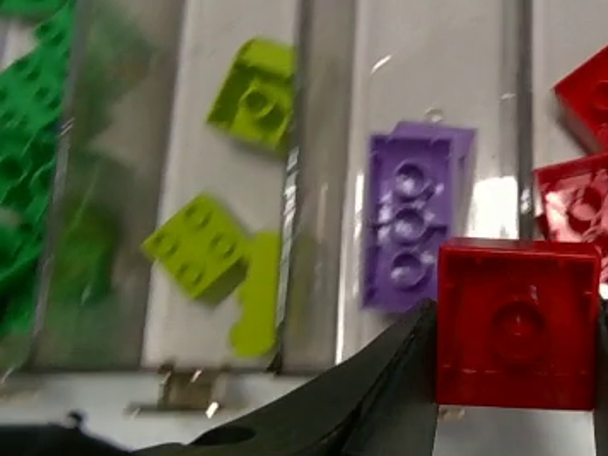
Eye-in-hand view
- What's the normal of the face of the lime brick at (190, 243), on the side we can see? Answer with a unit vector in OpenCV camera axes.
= x=-0.34, y=-0.18, z=-0.92
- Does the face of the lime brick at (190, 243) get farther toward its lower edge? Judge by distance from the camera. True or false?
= false
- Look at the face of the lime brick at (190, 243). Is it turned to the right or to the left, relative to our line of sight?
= to the left
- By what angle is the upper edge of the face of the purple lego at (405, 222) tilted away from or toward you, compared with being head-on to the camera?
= away from me by 7°
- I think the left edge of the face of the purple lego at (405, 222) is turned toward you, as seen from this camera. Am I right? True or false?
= false
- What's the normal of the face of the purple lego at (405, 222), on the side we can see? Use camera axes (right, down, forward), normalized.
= x=-0.29, y=-0.12, z=-0.95
